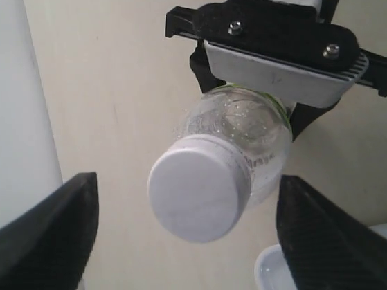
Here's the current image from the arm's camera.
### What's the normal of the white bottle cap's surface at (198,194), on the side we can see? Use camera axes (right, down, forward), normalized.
(-0.44, 0.15, -0.89)

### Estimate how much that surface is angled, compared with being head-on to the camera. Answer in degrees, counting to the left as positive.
26

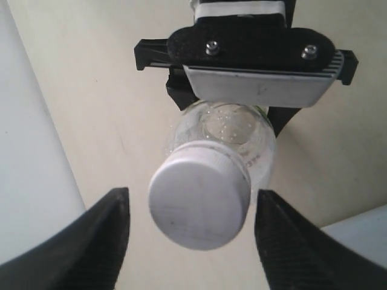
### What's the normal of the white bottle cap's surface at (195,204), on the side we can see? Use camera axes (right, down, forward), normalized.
(-0.31, 0.23, -0.92)

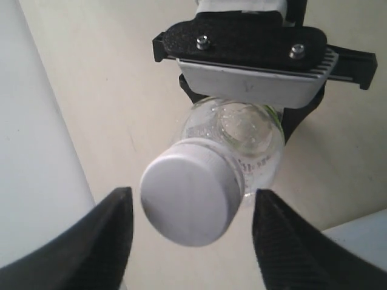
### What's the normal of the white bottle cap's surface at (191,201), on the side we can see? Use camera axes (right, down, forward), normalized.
(-0.42, 0.20, -0.88)

